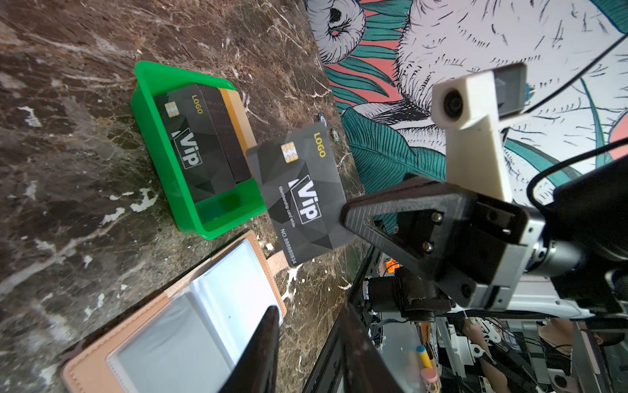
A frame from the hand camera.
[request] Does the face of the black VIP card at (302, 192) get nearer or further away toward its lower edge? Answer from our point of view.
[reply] Further away
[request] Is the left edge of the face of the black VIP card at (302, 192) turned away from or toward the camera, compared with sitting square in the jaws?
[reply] Toward the camera
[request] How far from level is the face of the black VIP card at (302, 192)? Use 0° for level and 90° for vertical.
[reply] 56°
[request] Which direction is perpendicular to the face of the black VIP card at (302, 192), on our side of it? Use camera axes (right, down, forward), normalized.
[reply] [0.18, 0.25, -0.95]
